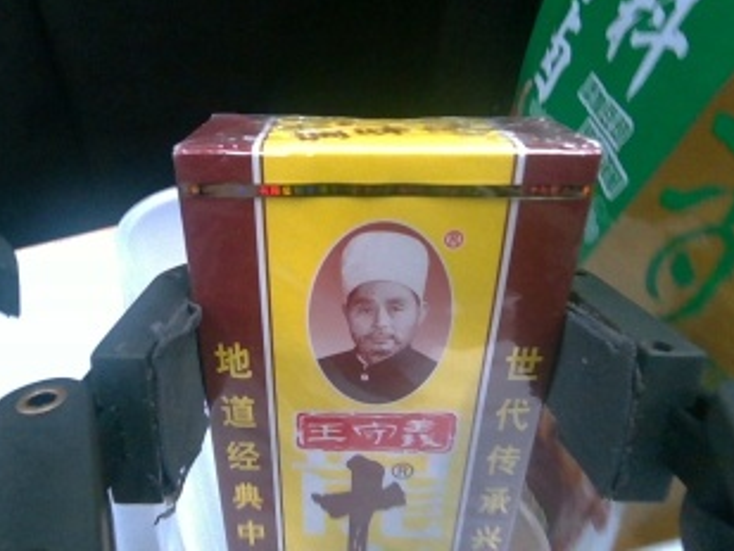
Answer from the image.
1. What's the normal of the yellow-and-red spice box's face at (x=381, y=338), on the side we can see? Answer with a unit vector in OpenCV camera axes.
x=0.07, y=0.38, z=-0.92
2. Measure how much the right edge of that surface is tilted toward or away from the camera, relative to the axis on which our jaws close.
0 degrees.
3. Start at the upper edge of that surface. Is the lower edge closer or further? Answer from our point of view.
Further.
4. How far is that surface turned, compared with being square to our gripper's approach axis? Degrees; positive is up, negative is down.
-4
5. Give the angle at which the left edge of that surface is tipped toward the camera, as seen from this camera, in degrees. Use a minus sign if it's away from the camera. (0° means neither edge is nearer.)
6
